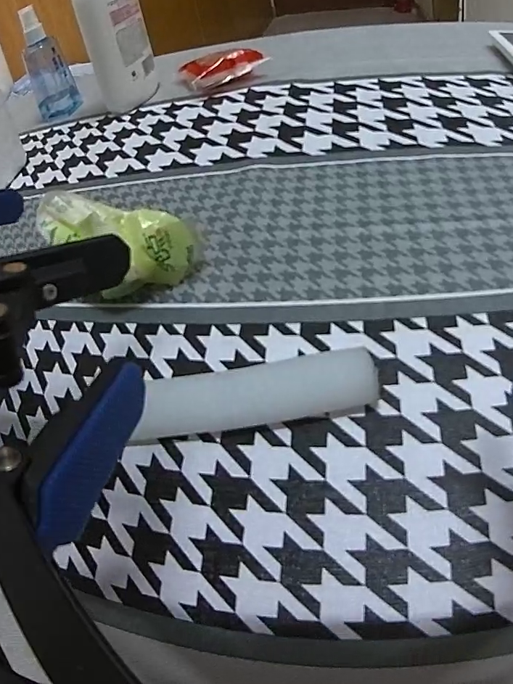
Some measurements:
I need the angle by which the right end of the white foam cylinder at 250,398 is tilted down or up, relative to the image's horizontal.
up by 10 degrees

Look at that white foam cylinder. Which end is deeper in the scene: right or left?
left

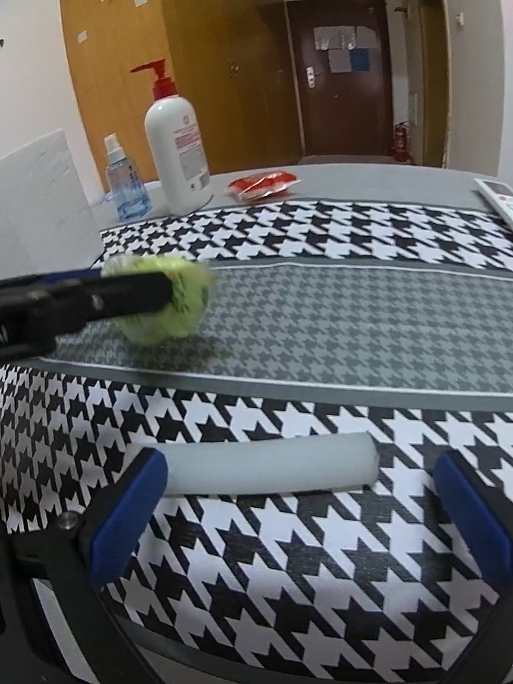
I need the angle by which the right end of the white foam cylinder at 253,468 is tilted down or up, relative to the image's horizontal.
up by 2 degrees

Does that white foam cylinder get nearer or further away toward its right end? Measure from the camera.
nearer

